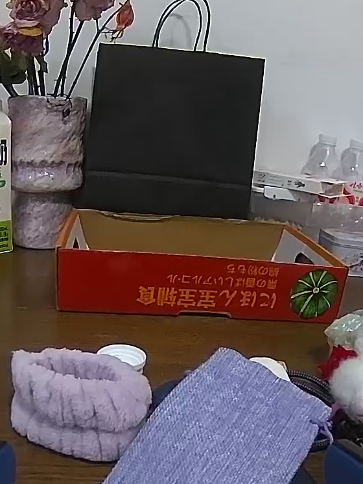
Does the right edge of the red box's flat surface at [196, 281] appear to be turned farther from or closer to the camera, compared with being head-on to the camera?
farther
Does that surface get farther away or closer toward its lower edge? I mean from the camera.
farther away
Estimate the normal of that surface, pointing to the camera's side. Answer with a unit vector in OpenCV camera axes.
[0.13, 0.29, -0.95]
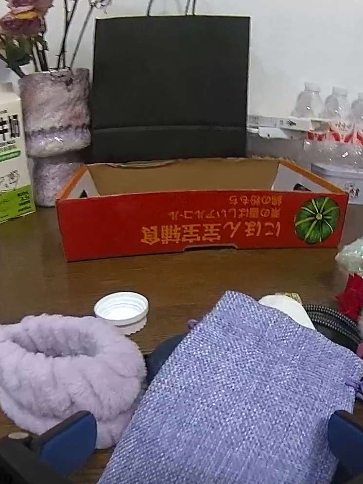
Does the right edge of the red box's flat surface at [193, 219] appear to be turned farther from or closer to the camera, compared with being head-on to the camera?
farther
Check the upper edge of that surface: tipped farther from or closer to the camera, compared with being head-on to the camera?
closer
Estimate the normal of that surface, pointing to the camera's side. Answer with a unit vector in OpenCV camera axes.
[0.12, 0.41, -0.91]
